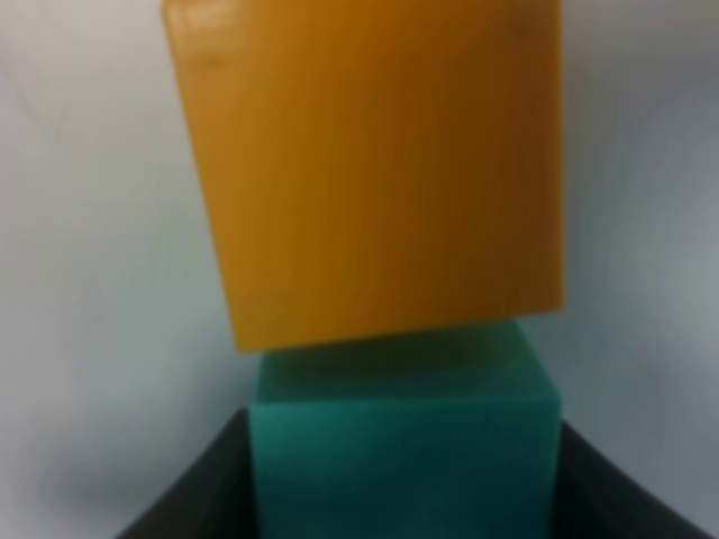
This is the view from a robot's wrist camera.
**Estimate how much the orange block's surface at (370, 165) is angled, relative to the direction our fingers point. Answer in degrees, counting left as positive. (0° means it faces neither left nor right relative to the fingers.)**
-4

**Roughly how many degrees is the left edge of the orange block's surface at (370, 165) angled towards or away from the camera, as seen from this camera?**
Towards by 5 degrees.

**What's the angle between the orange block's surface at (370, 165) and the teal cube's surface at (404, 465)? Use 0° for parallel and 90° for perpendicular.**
5 degrees.

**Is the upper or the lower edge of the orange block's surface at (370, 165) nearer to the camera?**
Upper.

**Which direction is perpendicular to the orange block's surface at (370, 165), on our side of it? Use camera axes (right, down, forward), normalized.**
(0.08, 0.34, -0.94)

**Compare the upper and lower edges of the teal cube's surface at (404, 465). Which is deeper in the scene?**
Lower.

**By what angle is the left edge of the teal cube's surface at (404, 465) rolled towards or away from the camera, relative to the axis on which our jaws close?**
0 degrees.

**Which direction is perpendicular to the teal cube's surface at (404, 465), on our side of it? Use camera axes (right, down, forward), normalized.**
(0.01, 0.30, -0.95)

